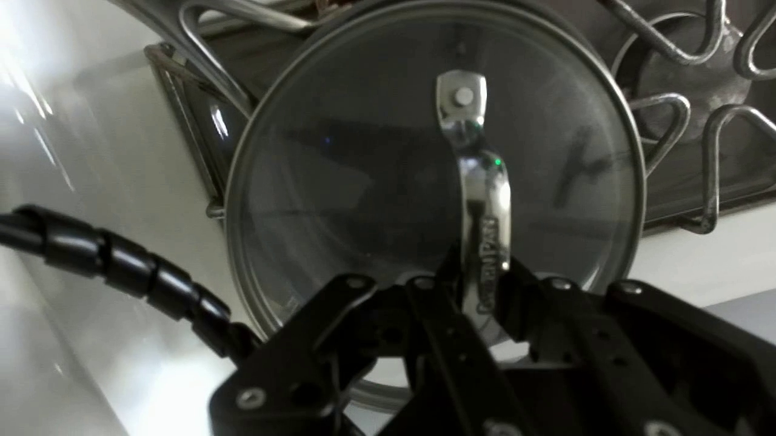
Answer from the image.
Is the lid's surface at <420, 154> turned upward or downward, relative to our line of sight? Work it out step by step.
Normal (right, down, forward): x=0.05, y=0.34, z=-0.94
Result: down
